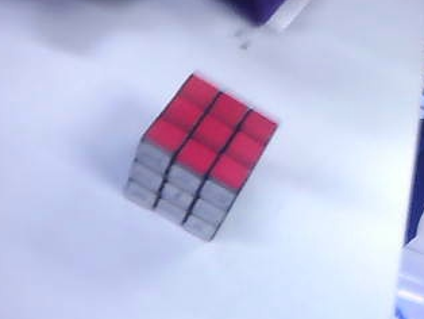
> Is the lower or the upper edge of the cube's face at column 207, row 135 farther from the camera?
The upper edge
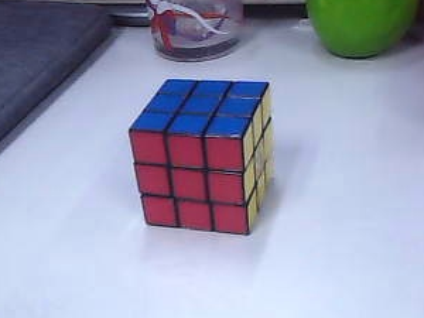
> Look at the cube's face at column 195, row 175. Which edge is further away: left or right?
The left edge
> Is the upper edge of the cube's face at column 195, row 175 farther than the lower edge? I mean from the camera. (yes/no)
No
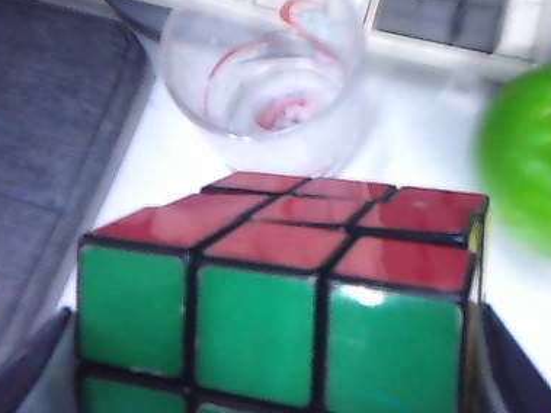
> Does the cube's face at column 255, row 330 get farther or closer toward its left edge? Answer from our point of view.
Farther
